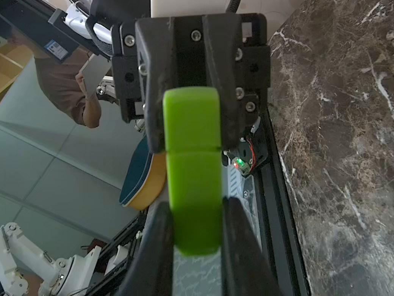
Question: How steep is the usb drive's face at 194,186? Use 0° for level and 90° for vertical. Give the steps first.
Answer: Normal (right, down, forward): [0.02, 0.40, -0.92]
Up: [-0.81, -0.45, -0.38]
Result: 81°

